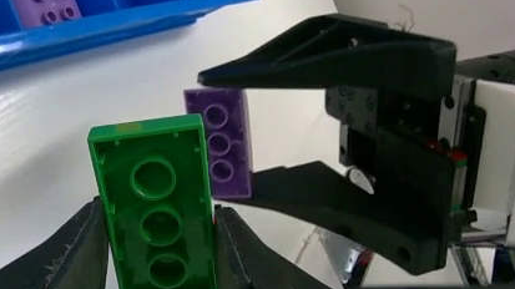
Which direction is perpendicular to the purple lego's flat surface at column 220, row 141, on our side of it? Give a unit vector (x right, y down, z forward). (0.01, 0.26, -0.97)
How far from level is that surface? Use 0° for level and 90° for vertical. 60°
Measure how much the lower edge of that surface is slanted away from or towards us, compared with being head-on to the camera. away from us by 15°
